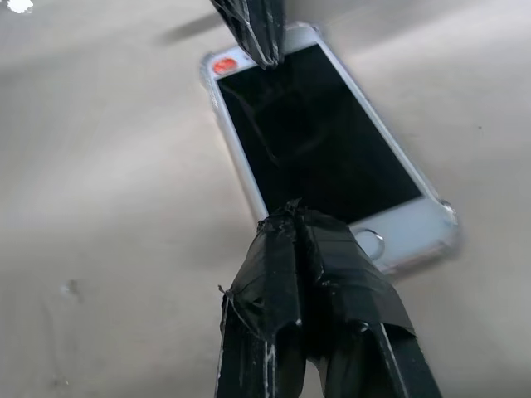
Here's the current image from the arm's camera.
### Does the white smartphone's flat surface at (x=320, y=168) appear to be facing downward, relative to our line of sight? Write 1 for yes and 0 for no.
0

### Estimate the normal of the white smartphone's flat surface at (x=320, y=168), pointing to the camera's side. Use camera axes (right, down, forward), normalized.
[-0.15, -0.47, -0.87]

